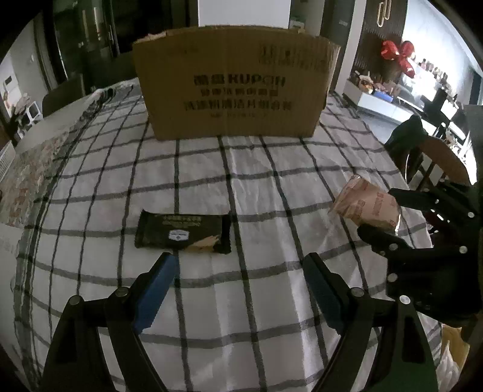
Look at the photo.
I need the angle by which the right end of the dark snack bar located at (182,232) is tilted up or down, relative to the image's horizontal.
Down by 3°.
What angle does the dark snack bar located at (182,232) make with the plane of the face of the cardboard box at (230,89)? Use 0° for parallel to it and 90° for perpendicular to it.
4°.
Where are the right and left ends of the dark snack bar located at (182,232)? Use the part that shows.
(230,234) and (135,229)
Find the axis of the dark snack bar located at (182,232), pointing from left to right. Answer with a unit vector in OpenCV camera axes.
x=1.00, y=0.02, z=0.01
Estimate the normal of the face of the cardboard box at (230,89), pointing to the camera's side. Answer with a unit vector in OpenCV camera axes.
x=0.06, y=0.84, z=-0.54
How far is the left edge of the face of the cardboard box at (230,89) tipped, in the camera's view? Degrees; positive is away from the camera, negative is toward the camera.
-1
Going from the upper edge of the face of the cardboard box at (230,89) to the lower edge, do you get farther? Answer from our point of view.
Yes.
